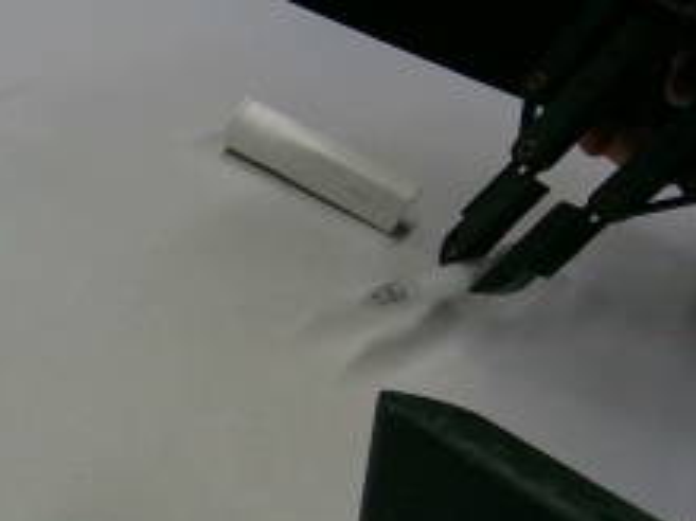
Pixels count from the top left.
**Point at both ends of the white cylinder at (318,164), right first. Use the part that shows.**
(407,211) and (233,120)

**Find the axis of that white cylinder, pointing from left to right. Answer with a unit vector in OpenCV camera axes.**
[0.85, 0.53, -0.06]

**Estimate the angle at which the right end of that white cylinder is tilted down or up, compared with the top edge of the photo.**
28 deg down

